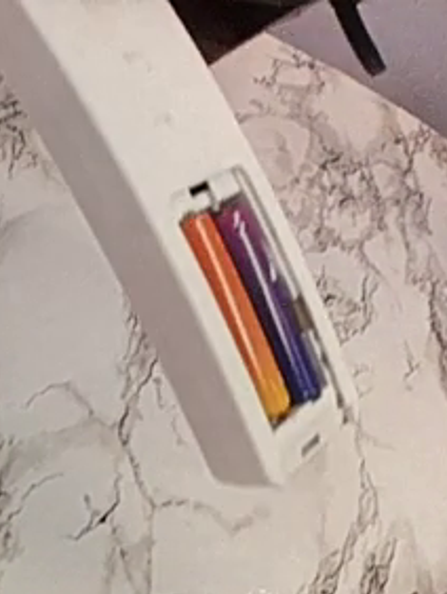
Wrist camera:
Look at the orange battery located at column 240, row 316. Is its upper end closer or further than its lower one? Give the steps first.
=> Ends: upper column 193, row 216; lower column 283, row 417
Axis, lower to upper (right, down, forward): (-0.41, -0.90, -0.14)
Result: Closer.
